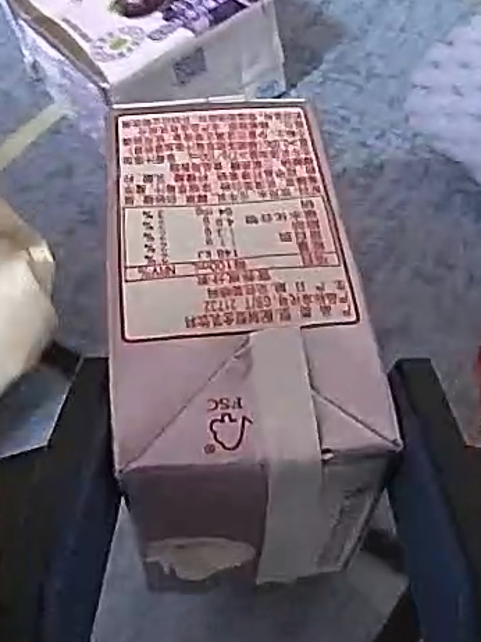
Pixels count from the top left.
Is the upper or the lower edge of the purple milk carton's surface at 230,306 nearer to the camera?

The lower edge

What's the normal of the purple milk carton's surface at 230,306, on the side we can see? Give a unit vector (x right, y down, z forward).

[-0.05, -0.58, -0.82]

